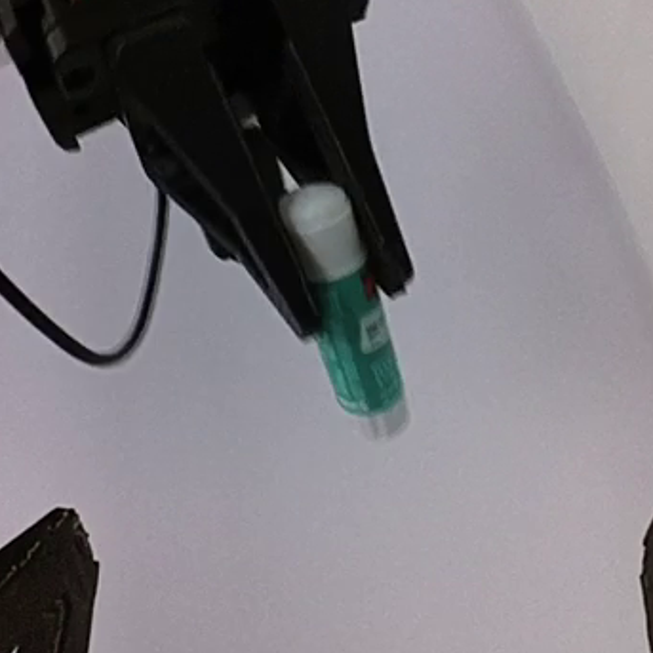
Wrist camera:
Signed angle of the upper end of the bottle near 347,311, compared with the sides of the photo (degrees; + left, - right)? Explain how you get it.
Ends: upper 312,183; lower 383,439
Result: 16
